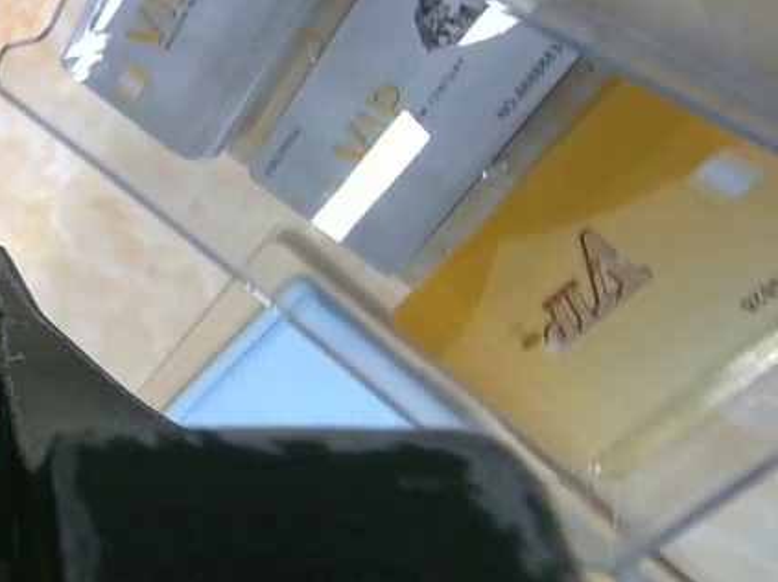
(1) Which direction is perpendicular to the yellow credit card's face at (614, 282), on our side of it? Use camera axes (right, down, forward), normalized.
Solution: [-0.27, 0.33, -0.90]
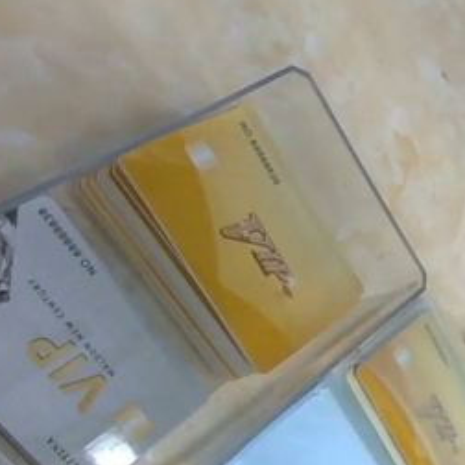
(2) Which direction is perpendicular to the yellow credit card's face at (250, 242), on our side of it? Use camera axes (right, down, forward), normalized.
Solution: [0.53, -0.18, -0.83]
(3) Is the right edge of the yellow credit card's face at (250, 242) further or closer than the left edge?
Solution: further
